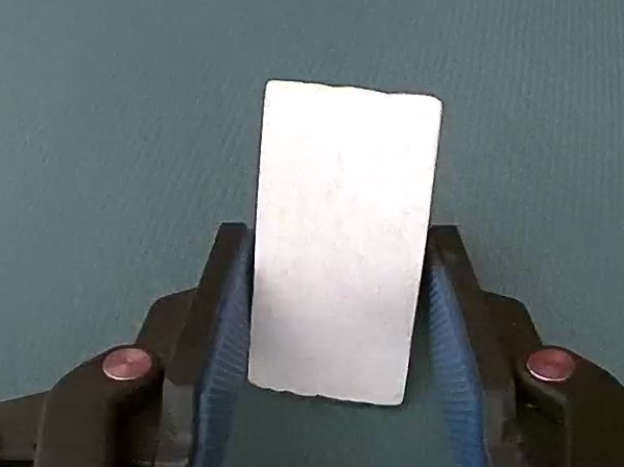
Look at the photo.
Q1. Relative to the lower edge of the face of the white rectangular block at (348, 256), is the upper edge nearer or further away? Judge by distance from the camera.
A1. Nearer.

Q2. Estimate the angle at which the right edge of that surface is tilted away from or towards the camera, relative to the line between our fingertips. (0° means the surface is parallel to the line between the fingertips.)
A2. Towards by 5°.

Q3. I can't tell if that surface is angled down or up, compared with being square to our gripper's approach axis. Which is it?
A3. Up.

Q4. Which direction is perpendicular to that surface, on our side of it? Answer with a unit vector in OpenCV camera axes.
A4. x=-0.12, y=0.28, z=-0.95

